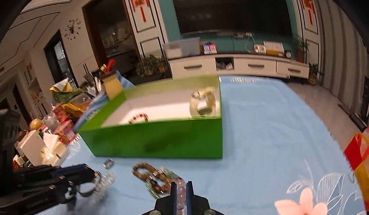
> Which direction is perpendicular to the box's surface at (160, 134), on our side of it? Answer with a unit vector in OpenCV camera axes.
x=-0.18, y=0.47, z=-0.86
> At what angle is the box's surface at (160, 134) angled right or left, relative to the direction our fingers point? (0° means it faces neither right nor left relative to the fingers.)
Left by 13 deg
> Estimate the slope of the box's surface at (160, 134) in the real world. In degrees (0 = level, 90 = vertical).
90 deg
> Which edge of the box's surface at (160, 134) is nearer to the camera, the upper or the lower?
Upper
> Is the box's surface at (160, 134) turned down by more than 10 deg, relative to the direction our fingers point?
Yes
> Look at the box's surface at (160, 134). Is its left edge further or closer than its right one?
Further
